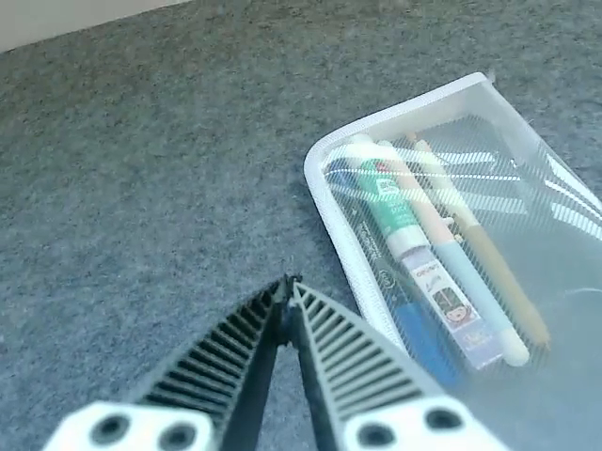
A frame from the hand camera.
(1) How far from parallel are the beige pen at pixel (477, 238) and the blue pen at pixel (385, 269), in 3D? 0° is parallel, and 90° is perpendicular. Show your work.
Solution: Ends: lower (546, 347); upper (415, 142)
Axis, upper to lower (right, down, forward): (0.25, 0.76, -0.60)
Other ends: upper (328, 164); lower (449, 386)
Other axis, lower to upper: (-0.32, -0.74, 0.59)
Result: 4 degrees
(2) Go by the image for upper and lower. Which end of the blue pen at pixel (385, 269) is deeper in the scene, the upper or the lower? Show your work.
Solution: Ends: lower (449, 386); upper (328, 164)
Axis, upper to lower (right, down, forward): (0.32, 0.74, -0.59)
Result: upper
